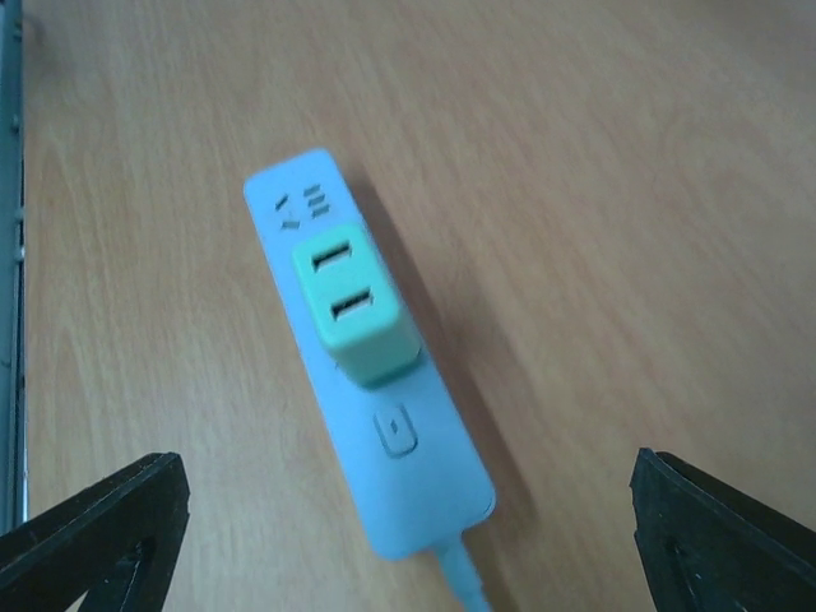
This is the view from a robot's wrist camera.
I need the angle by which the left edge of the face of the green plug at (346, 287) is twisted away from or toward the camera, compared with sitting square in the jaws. away from the camera by 8°
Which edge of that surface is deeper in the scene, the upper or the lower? the upper edge
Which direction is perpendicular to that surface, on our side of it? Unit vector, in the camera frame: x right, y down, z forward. x=-0.14, y=-0.41, z=-0.90
